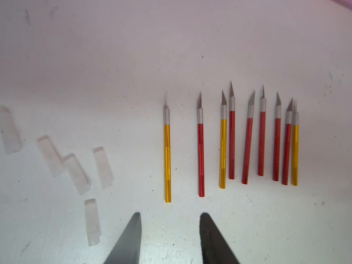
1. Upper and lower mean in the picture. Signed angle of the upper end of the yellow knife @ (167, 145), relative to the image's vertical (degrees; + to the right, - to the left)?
-1
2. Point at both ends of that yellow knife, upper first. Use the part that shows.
(166, 91) and (168, 203)
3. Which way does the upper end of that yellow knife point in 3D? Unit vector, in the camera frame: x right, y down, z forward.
(-0.02, -1.00, 0.05)
